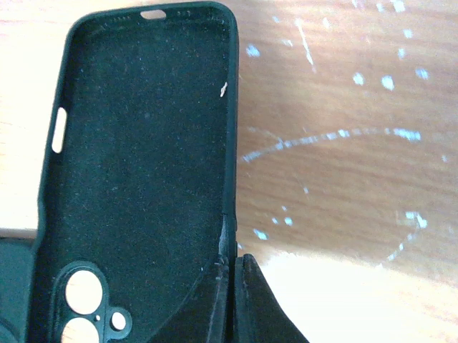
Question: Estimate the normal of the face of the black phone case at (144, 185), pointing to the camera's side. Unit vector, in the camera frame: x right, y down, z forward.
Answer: x=-0.14, y=-0.17, z=-0.97

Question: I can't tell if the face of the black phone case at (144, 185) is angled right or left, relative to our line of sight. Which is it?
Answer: Left.

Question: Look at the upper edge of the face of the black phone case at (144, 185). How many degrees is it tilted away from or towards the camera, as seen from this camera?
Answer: 8° away.

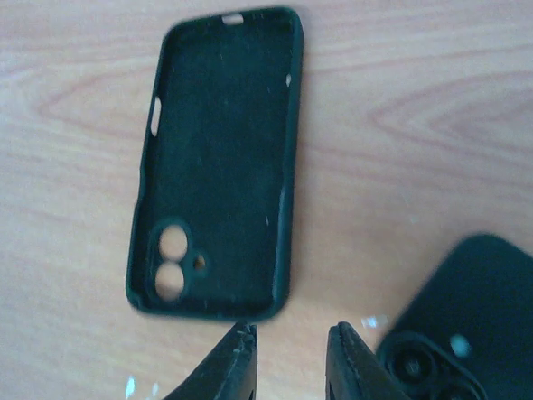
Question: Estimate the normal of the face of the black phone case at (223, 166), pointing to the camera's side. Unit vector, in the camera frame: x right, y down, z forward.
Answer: x=-0.35, y=-0.23, z=-0.91

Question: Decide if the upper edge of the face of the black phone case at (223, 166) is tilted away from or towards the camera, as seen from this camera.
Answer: Away.

